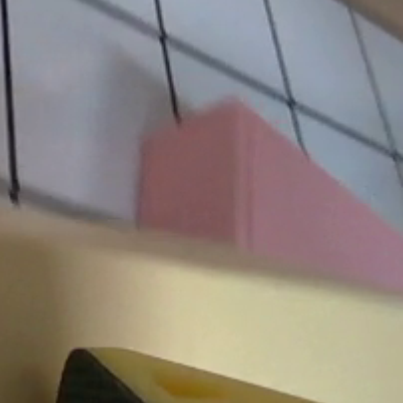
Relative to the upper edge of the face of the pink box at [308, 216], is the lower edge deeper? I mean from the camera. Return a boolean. False
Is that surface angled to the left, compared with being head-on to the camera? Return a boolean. False
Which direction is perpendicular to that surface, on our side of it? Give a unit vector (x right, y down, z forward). x=0.82, y=-0.28, z=-0.50
